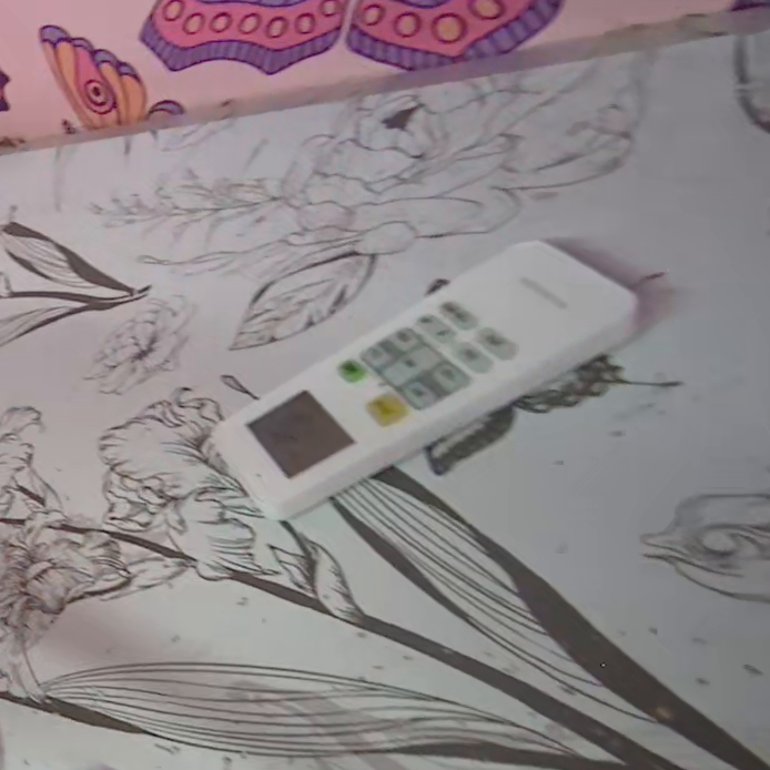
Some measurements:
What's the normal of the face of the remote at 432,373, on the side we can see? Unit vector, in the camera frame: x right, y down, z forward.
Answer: [-0.22, -0.61, -0.76]
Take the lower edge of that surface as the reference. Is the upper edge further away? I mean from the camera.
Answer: yes
